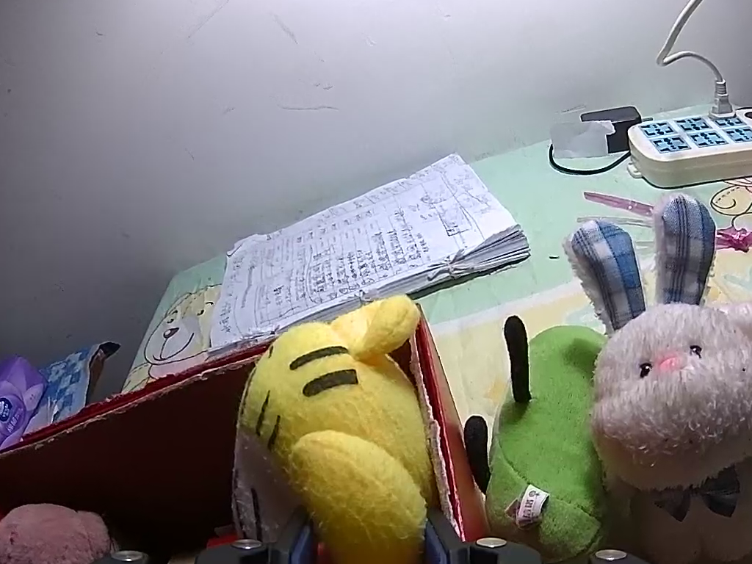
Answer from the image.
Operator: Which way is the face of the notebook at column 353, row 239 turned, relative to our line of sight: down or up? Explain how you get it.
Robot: Normal (right, down, forward): x=-0.34, y=-0.81, z=-0.49
Result: Up
